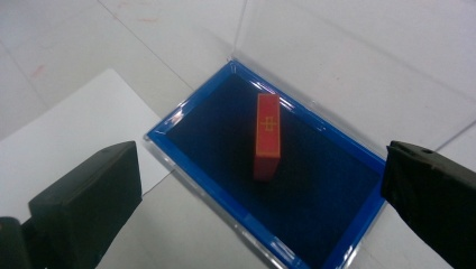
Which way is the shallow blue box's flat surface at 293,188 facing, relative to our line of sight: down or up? up
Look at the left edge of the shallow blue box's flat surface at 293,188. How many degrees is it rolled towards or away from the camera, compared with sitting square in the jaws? 2 degrees away
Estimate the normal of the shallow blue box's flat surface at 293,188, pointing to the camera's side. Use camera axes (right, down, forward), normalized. [-0.02, -0.43, -0.90]
